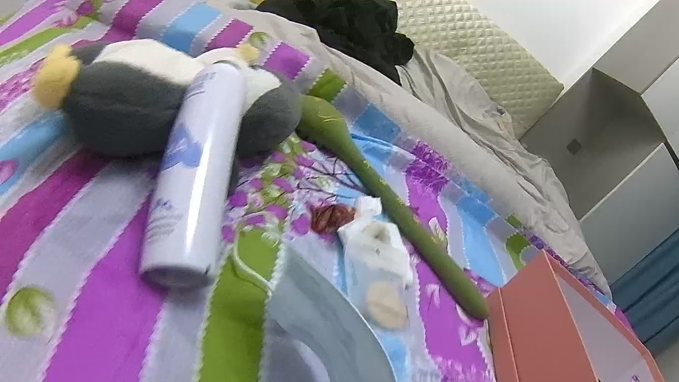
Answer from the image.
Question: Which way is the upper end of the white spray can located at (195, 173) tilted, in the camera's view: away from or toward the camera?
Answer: Away.

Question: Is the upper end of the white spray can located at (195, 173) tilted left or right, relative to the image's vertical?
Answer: Right.

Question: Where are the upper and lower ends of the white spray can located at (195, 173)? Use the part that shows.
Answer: (228, 61) and (176, 288)

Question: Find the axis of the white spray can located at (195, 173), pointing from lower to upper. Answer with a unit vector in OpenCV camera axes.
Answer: (-0.01, -0.84, 0.54)

